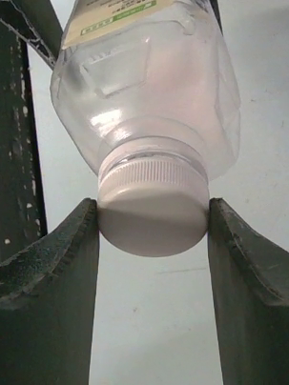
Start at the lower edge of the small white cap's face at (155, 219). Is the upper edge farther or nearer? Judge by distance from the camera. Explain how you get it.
Normal (right, down, forward): (0.01, 0.56, -0.83)
Result: Nearer
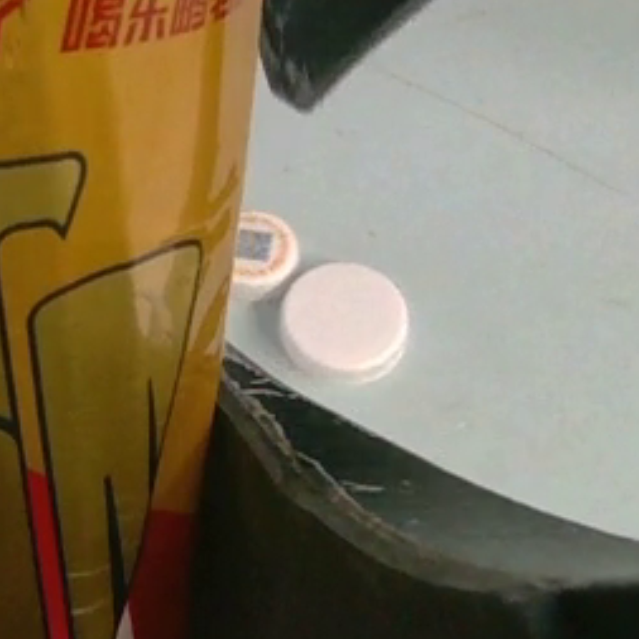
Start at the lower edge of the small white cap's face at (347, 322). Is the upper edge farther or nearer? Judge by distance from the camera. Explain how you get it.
Normal (right, down, forward): (0.00, -0.39, -0.92)
Result: Farther
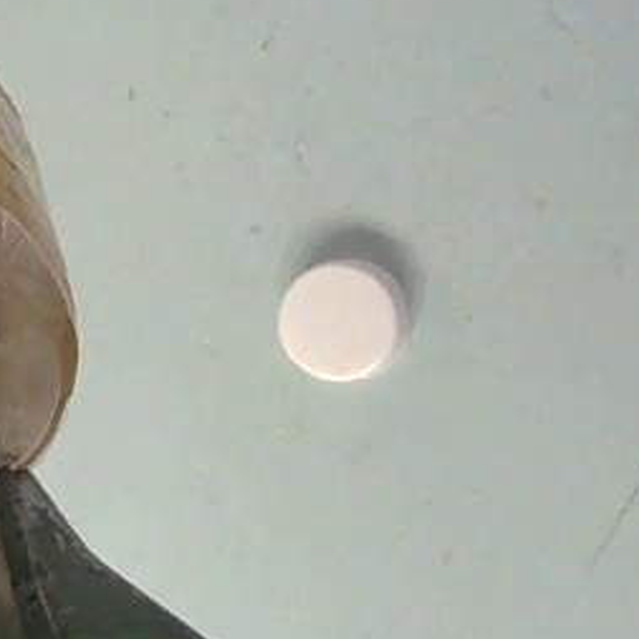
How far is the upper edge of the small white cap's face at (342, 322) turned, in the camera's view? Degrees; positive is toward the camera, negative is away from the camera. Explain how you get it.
Normal (right, down, forward): (-0.31, 0.07, -0.95)
Result: 5
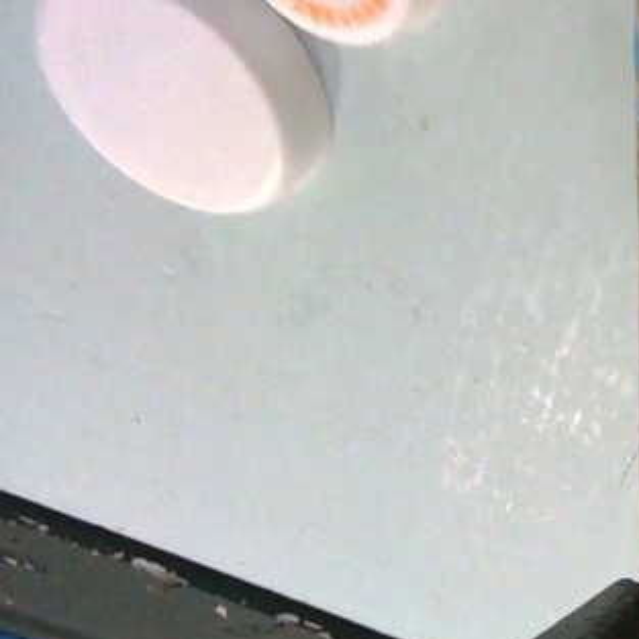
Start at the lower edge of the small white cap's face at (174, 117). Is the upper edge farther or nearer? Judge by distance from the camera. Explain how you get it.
Normal (right, down, forward): (-0.50, 0.50, -0.71)
Result: Nearer
